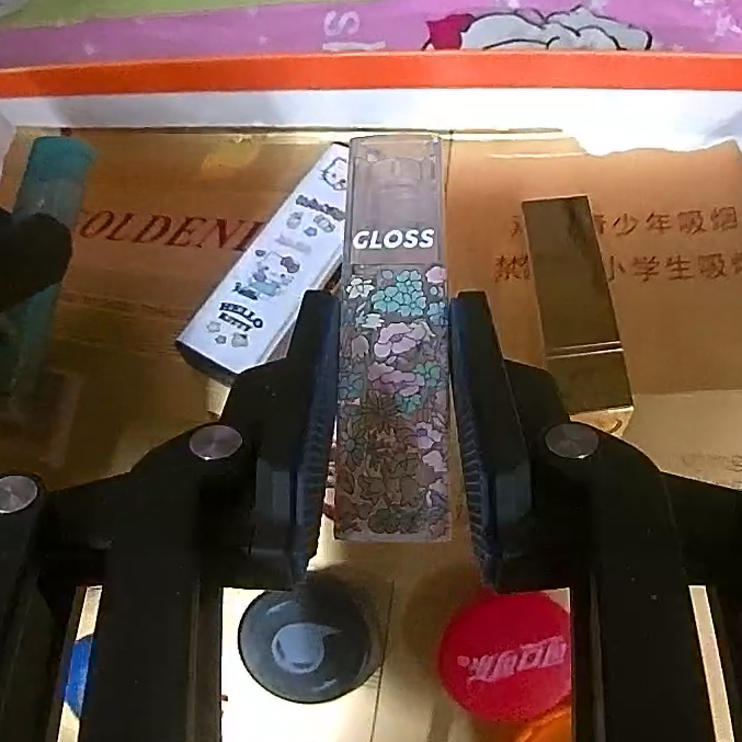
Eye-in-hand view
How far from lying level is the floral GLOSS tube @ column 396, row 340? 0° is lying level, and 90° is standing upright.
9°
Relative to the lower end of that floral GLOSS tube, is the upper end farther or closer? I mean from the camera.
Farther
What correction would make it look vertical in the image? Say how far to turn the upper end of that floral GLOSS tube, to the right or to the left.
Turn it right by 1°
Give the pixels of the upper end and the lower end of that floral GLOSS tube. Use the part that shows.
column 392, row 135 and column 399, row 544
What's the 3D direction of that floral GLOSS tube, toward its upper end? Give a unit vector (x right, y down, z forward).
(0.00, -0.97, 0.26)
